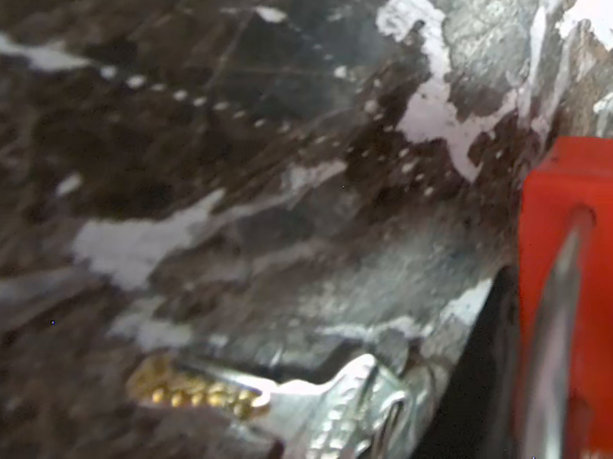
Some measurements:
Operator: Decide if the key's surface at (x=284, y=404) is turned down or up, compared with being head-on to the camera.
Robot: Down
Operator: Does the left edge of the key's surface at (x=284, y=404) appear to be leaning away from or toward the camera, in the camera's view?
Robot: Toward
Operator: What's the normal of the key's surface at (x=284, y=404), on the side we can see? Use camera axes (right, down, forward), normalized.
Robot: x=0.18, y=0.46, z=-0.87
